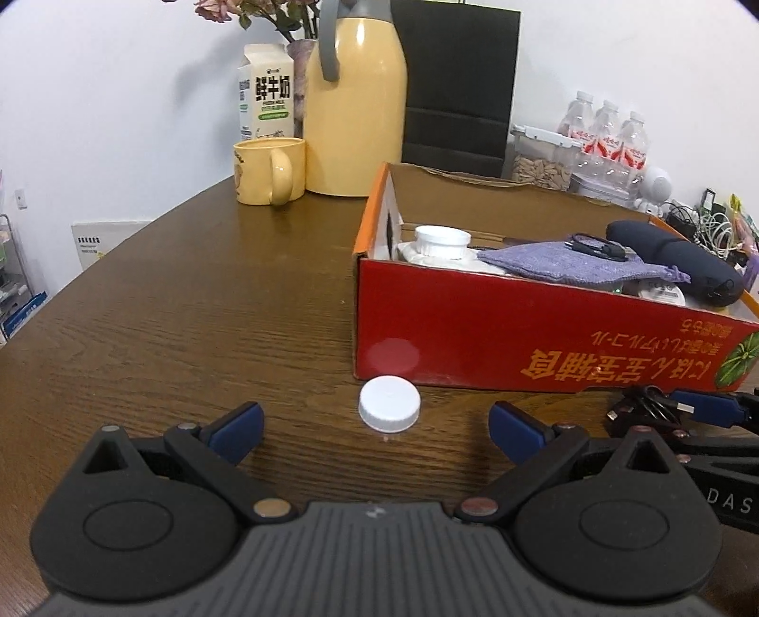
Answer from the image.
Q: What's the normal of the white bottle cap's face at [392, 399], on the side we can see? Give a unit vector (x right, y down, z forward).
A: (0.07, -0.77, -0.63)
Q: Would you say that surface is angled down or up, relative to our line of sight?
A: Up.
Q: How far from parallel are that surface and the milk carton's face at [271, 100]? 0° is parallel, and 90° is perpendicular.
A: 83 deg.
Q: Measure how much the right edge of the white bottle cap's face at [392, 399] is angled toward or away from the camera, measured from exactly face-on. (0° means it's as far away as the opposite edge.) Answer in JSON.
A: {"direction": "away", "degrees": 7}
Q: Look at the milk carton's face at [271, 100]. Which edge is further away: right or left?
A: Right.
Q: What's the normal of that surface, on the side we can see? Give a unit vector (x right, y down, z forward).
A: (0.58, 0.46, -0.67)
